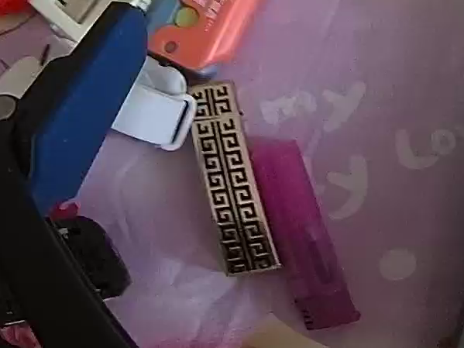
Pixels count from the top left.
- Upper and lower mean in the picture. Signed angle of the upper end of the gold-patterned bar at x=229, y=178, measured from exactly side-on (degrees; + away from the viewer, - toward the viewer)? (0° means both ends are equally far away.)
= 8
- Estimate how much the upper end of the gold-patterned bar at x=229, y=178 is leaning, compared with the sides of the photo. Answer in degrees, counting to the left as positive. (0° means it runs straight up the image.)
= 13
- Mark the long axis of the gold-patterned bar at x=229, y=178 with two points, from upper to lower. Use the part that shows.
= x=209, y=80 and x=253, y=274
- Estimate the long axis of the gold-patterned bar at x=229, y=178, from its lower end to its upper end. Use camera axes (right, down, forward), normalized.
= x=-0.18, y=-0.97, z=0.15
